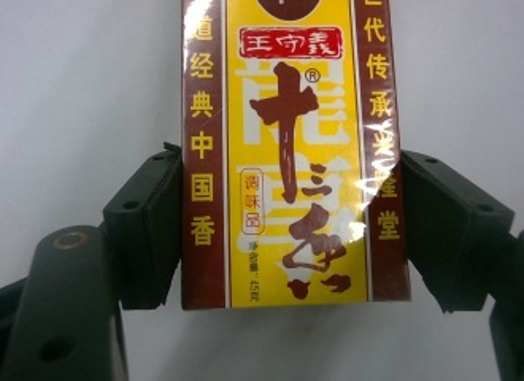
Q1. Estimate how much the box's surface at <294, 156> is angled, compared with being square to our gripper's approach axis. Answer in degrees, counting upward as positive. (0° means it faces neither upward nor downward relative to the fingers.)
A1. 25

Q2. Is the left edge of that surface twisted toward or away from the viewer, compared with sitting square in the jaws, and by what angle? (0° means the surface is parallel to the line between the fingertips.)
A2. 3° toward

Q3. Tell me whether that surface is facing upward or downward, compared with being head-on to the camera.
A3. up

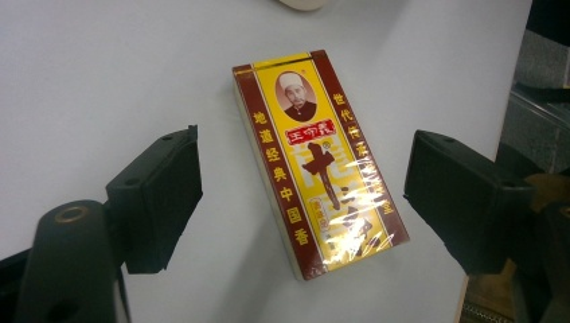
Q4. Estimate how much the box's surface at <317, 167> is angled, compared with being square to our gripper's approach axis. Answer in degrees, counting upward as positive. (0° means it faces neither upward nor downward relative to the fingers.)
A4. 37

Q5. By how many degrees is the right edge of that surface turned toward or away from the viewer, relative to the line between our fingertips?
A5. 9° away

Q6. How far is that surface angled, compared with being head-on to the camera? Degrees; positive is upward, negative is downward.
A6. 19

